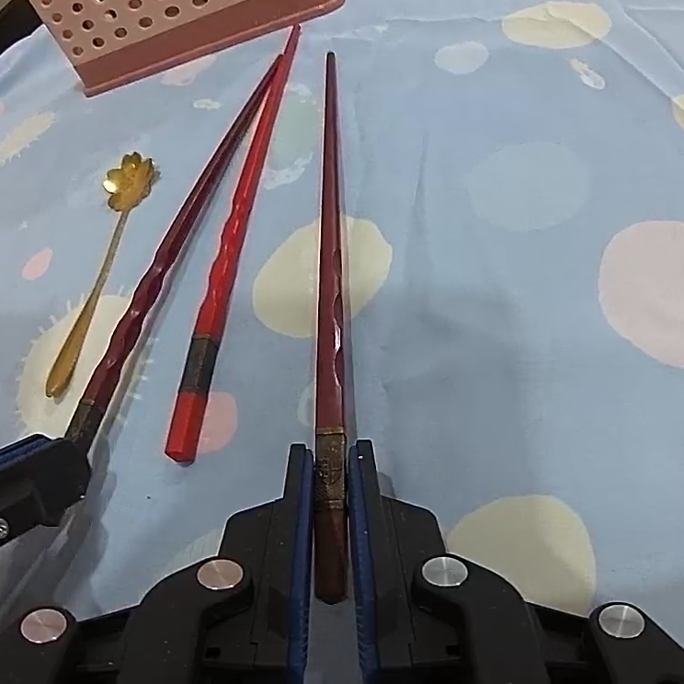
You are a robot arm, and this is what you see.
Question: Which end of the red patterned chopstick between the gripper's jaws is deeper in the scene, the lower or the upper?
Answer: the upper end

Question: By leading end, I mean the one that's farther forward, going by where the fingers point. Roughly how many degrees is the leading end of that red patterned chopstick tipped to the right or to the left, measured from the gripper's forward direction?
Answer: 0 degrees

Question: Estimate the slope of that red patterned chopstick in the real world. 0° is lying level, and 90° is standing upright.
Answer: 5 degrees

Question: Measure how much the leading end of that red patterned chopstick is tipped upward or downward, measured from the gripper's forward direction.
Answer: upward by 36 degrees

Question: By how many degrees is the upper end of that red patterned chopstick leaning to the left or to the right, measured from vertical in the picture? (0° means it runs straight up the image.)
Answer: 0 degrees

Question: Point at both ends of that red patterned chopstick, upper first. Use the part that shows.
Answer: (331,52) and (329,603)

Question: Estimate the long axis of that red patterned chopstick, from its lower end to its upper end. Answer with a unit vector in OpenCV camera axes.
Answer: [-0.01, -0.79, 0.61]

